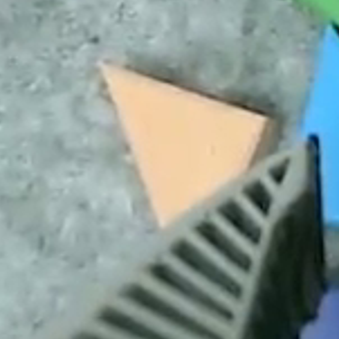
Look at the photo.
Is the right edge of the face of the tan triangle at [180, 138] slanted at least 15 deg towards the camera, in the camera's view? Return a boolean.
true
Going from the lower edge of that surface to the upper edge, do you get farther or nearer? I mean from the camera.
farther
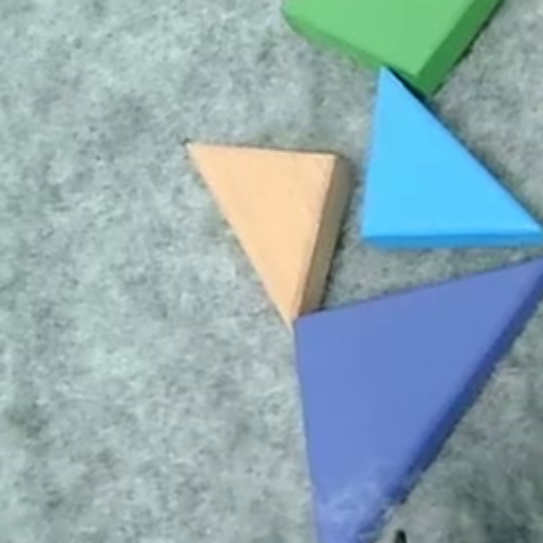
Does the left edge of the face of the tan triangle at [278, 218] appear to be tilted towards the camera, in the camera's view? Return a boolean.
false
